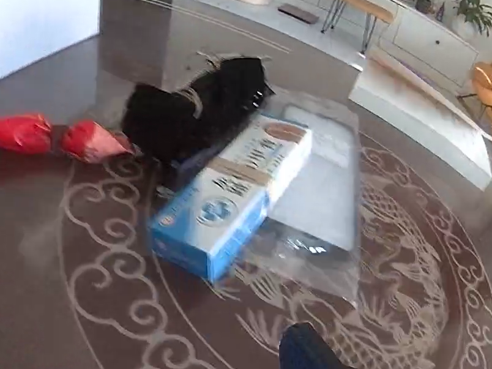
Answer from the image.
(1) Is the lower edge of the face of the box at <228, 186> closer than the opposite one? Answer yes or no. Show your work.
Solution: Normal (right, down, forward): (0.05, -0.77, -0.63)
Result: Yes.
